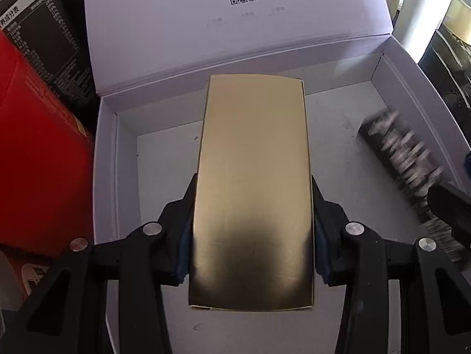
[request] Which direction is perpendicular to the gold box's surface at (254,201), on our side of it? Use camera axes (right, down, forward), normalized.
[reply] x=-0.01, y=-0.28, z=-0.96
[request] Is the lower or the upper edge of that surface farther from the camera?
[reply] Upper
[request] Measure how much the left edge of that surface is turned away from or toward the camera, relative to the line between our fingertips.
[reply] Toward by 1°
